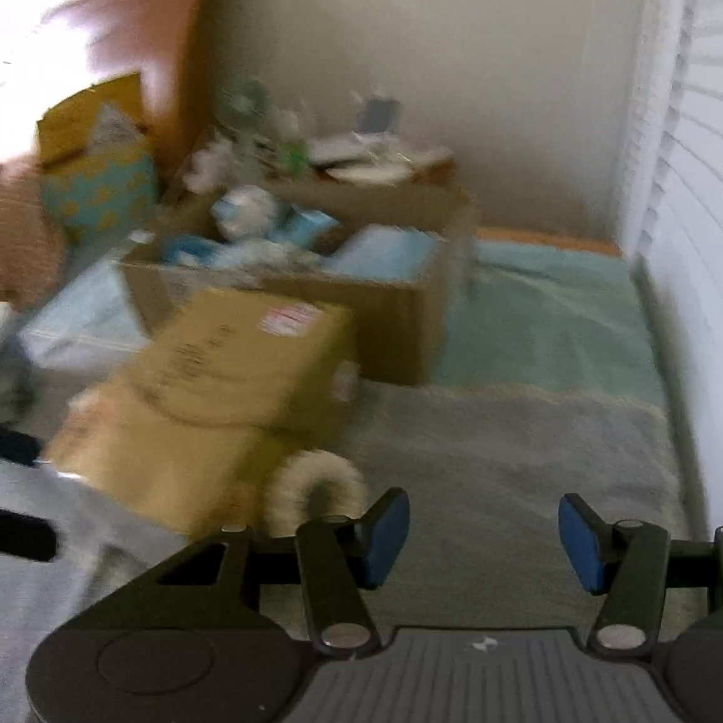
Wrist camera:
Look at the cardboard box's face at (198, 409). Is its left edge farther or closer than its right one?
farther

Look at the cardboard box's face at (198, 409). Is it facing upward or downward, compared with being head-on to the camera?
upward

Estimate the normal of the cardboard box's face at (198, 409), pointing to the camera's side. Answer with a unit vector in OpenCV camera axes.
x=-0.10, y=-0.77, z=-0.63

